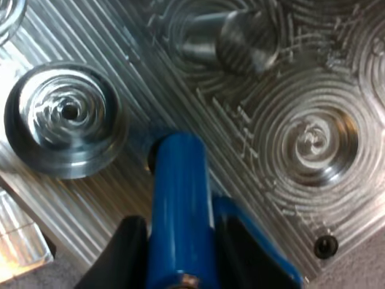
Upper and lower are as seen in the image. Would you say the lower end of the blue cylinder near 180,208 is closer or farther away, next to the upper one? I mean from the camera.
Closer.

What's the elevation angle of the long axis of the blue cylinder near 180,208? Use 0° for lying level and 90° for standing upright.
77°.

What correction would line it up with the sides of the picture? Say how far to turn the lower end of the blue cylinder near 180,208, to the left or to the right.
Turn it 3° left.

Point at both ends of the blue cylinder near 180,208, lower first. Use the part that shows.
185,288 and 176,133

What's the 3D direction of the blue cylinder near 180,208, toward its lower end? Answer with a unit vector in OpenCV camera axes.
(0.06, 0.41, -0.91)

